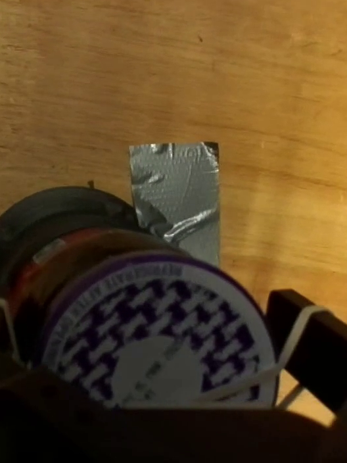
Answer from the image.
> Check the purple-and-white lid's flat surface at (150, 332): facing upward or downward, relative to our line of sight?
Downward.
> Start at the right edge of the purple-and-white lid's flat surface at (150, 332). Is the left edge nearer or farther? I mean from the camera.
Nearer.
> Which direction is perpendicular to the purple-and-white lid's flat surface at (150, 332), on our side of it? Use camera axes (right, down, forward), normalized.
x=0.34, y=0.17, z=-0.92
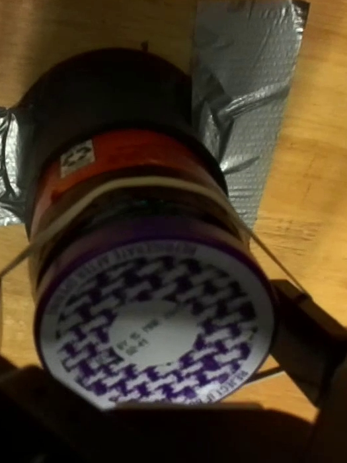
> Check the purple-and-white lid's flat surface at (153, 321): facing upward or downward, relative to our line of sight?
Downward.
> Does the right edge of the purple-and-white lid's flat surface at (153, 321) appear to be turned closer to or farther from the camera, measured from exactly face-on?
Farther from the camera.
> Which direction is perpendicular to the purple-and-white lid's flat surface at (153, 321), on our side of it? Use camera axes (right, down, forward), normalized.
x=0.25, y=0.47, z=-0.85
